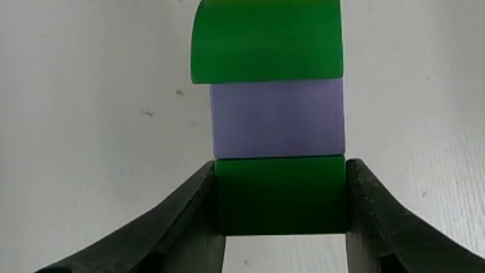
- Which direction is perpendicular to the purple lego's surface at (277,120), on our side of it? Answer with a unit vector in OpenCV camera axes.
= x=-0.14, y=0.18, z=-0.97
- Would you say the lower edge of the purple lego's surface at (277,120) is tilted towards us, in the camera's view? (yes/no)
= no
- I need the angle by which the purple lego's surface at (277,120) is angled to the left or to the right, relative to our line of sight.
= to the left by 5°
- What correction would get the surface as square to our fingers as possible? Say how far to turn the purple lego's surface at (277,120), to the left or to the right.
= turn it to the right by 2°
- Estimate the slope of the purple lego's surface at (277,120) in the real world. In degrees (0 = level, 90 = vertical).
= 14°
